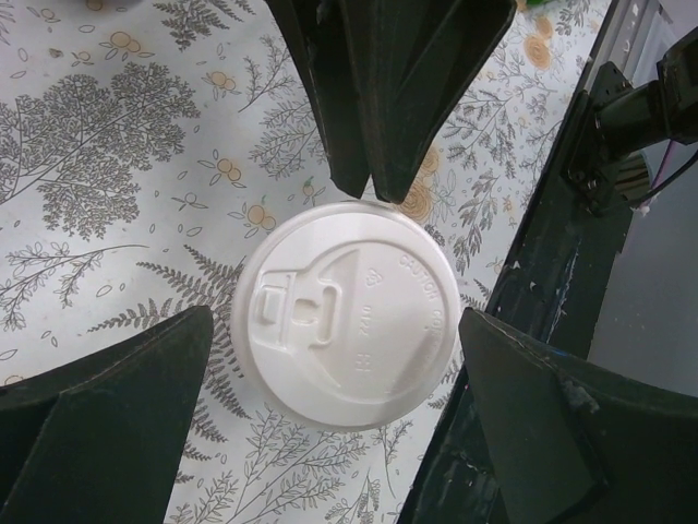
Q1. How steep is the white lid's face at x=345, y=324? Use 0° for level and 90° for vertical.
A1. 16°.

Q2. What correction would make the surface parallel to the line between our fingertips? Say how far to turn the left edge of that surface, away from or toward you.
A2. Turn it away from me by 12°.

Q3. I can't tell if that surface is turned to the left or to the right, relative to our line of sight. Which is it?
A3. Right.

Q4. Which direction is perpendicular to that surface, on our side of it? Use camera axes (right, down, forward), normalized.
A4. x=0.22, y=-0.15, z=-0.97

